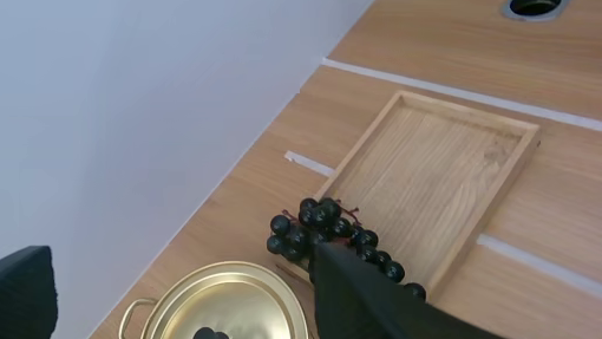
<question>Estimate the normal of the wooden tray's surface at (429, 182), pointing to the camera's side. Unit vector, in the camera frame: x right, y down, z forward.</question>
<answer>[-0.31, -0.57, -0.76]</answer>
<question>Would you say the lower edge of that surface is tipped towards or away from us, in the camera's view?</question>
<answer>Towards</answer>
